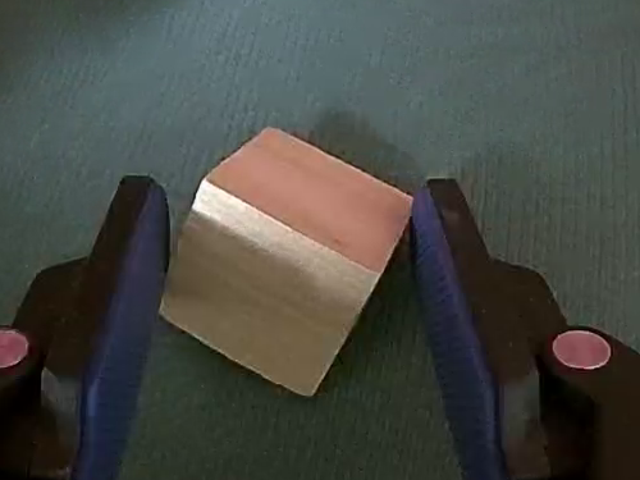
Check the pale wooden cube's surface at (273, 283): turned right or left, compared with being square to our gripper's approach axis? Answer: left
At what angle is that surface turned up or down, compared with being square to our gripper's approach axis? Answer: up by 3 deg
